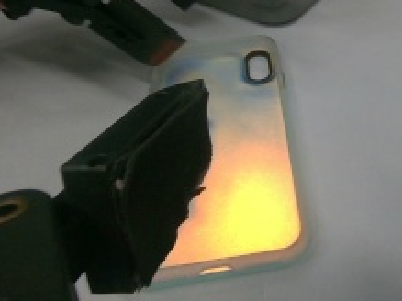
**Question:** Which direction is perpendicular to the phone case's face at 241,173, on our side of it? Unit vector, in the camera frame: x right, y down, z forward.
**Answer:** [-0.20, -0.63, -0.75]

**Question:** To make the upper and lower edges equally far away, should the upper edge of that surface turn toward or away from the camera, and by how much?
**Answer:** Turn it 36 degrees toward the camera

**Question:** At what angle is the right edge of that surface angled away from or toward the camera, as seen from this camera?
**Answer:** 10 degrees toward the camera

